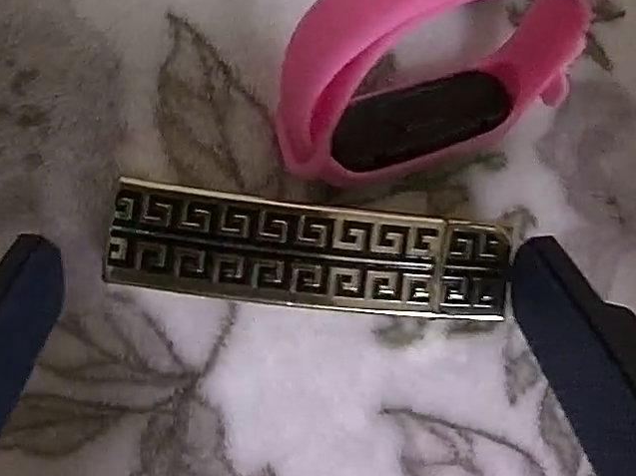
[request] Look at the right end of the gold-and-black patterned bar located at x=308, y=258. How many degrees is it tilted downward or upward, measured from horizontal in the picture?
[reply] Down by 7°.
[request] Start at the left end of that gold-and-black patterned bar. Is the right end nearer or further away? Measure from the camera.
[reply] Further away.
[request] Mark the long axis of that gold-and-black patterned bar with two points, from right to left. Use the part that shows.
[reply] x=508, y=275 and x=109, y=228
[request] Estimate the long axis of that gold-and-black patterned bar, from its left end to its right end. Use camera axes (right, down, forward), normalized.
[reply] (0.98, 0.12, 0.16)
